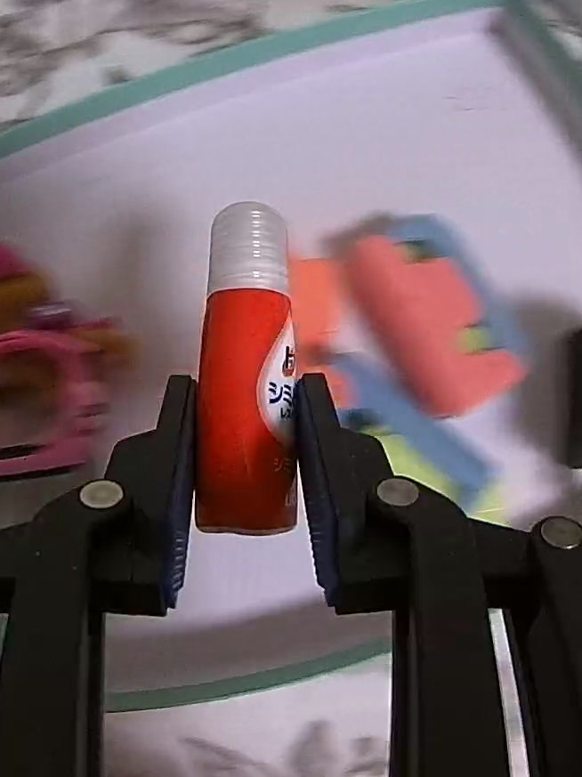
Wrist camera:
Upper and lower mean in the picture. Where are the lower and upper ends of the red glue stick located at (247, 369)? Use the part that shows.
(247, 536) and (246, 202)
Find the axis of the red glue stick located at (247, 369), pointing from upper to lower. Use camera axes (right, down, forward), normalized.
[0.03, 0.96, -0.29]
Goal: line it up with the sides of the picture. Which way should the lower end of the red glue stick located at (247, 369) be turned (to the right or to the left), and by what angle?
0 deg.
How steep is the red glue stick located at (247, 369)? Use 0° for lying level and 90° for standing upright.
9 deg.
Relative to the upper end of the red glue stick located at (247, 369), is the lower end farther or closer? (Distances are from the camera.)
Closer.
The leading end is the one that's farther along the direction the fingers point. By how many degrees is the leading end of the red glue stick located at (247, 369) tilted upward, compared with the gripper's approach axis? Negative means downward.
44
